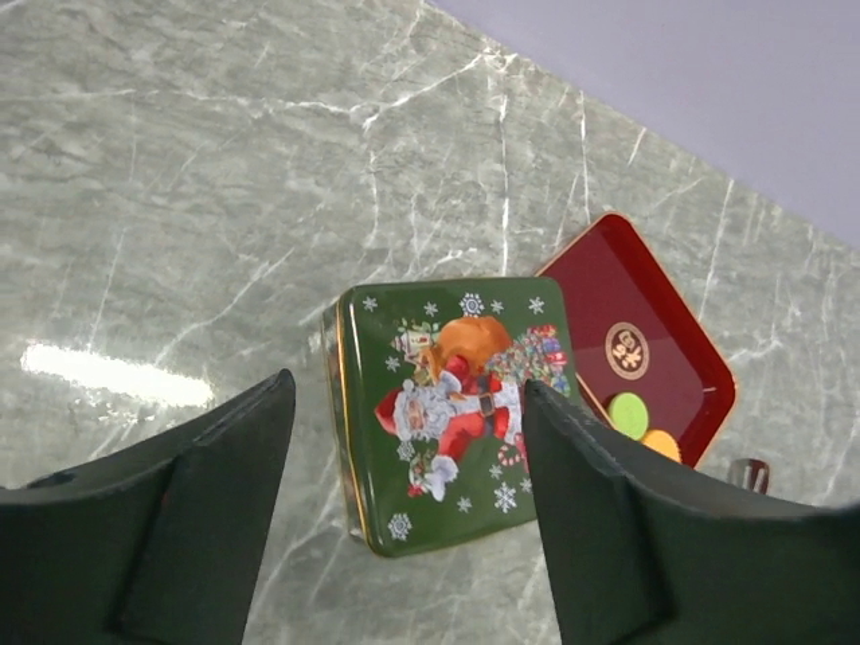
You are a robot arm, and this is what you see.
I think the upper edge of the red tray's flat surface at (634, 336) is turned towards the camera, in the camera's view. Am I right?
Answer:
no
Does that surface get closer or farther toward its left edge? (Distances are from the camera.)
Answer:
closer
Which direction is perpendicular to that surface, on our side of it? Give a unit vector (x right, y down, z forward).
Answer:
(0.43, -0.22, -0.88)
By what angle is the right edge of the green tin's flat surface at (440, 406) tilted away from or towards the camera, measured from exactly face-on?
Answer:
24 deg away
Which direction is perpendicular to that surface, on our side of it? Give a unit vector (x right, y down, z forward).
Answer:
(0.40, -0.19, -0.90)
